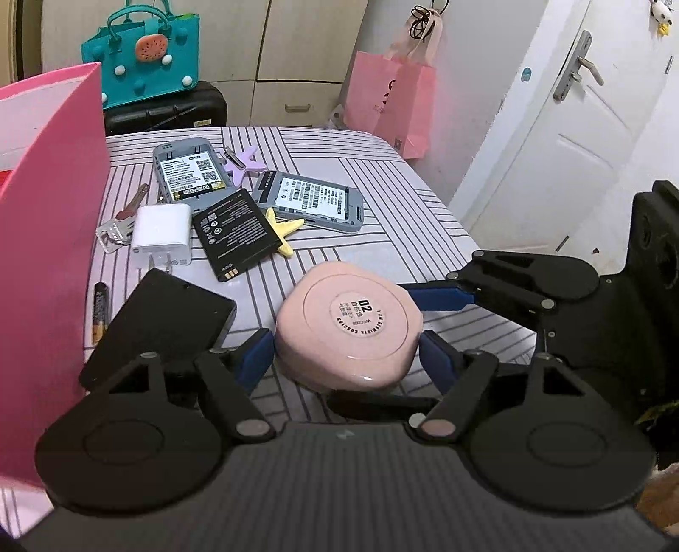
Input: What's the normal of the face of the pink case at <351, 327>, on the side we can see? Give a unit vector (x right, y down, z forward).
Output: (0.19, -0.66, -0.73)
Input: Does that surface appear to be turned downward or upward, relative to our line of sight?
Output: Up.
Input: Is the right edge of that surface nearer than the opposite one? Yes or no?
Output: No.
